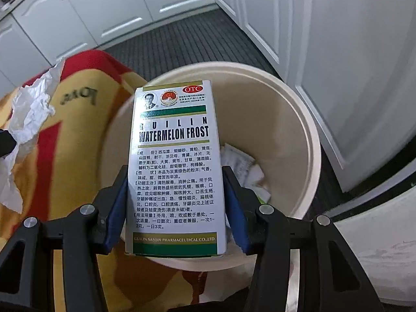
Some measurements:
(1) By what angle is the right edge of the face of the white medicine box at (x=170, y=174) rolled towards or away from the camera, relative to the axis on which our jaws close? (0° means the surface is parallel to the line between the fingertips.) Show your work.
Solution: Normal (right, down, forward): x=0.00, y=-0.29, z=-0.96
Line between the fingertips: x=0.98, y=-0.01, z=0.18
Result: 10° towards
